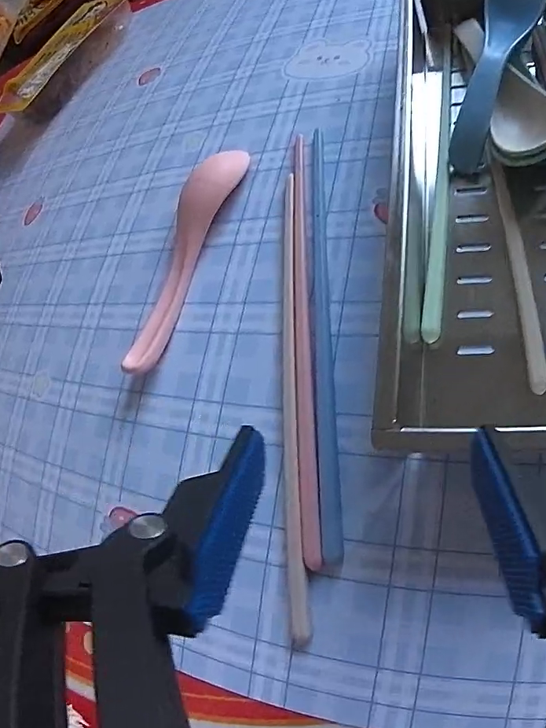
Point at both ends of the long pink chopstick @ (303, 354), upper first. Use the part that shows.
(300, 135) and (314, 571)

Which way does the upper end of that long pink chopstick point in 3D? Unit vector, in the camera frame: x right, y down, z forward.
x=0.00, y=-0.93, z=0.37

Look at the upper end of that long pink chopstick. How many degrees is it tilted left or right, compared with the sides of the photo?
Left by 2°

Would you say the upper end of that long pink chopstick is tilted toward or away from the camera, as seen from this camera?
Away

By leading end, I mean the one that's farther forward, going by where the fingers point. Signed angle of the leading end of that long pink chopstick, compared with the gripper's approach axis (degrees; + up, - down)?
48

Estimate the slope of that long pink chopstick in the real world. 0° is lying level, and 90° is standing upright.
1°

